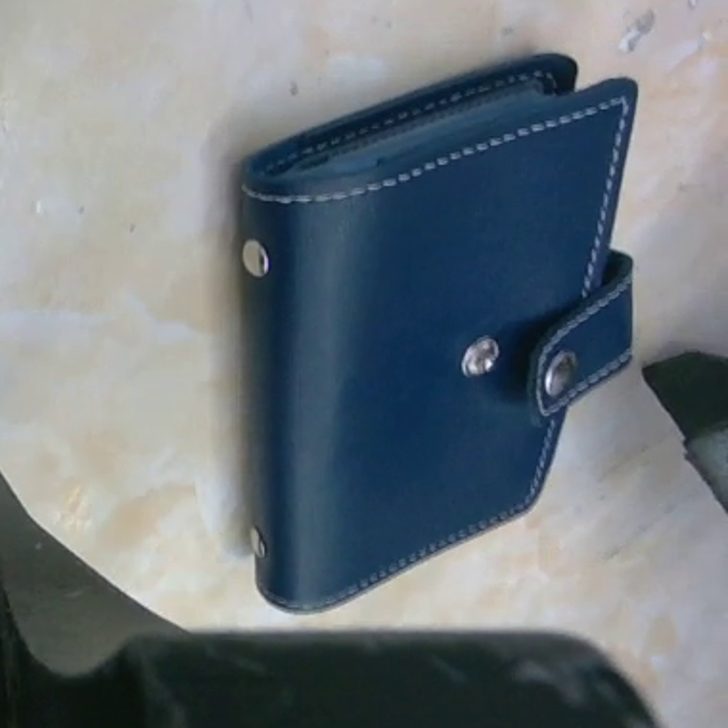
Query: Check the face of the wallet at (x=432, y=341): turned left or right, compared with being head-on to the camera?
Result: right
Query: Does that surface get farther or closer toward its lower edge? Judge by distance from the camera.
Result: farther
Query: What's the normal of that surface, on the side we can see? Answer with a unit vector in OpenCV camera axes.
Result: (0.67, 0.45, -0.59)
